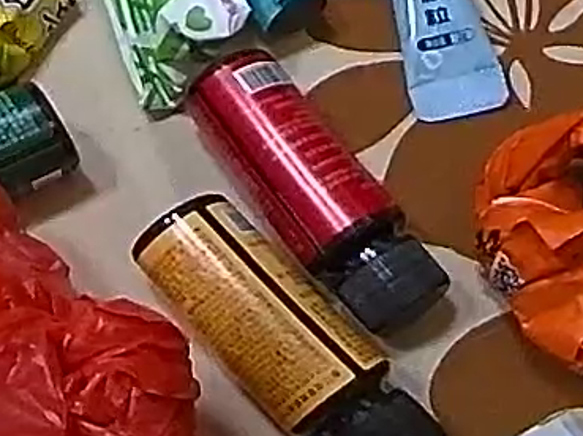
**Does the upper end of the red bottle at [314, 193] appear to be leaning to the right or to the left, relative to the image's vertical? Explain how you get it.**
Ends: upper [217, 63]; lower [414, 318]
Result: Left.

